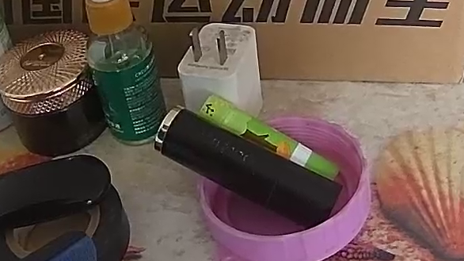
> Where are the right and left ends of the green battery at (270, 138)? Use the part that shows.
(338, 174) and (203, 103)
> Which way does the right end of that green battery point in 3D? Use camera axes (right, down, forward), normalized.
[0.87, 0.46, -0.15]
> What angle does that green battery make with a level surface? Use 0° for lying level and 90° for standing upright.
19°.
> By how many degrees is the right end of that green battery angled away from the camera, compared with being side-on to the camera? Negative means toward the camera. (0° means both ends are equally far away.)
-5
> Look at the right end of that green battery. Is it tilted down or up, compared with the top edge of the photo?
Down.
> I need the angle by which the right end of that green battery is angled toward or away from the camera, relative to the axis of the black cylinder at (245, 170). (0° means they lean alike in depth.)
Away from the camera by 1°.
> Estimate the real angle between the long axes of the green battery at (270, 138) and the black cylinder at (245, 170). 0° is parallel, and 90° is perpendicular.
1°.
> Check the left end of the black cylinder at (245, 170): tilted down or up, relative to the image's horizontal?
Up.
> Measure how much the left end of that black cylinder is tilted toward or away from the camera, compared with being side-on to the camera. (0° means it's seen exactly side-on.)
Away from the camera by 7°.
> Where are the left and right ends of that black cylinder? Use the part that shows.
(160, 125) and (330, 213)
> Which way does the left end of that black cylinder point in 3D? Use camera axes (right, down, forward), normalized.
[-0.88, -0.45, 0.17]
